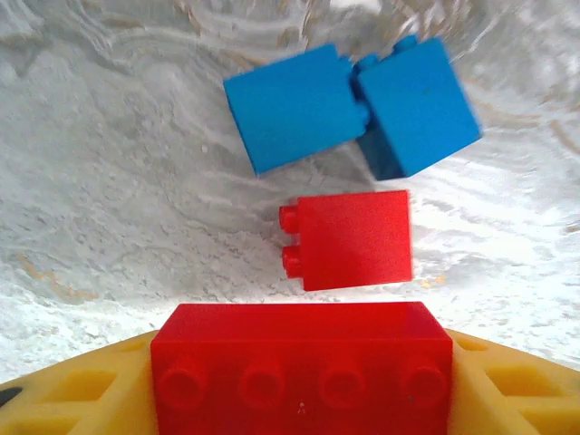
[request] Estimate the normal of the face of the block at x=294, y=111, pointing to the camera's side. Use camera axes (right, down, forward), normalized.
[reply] (0.08, 0.06, -1.00)
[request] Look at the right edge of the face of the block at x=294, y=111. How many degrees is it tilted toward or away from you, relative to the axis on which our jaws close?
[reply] 6° away from me
